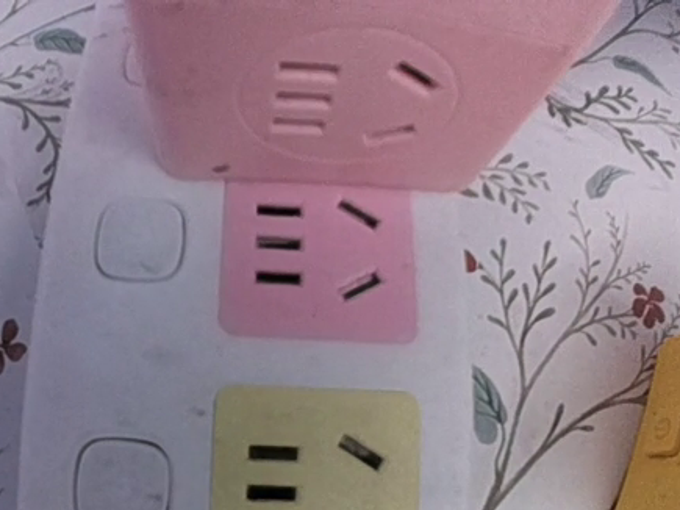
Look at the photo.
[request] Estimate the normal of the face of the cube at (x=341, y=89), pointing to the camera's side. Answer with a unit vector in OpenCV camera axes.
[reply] x=0.03, y=0.93, z=-0.37
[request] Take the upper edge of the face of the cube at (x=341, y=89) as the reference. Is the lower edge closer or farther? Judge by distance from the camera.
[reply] Farther
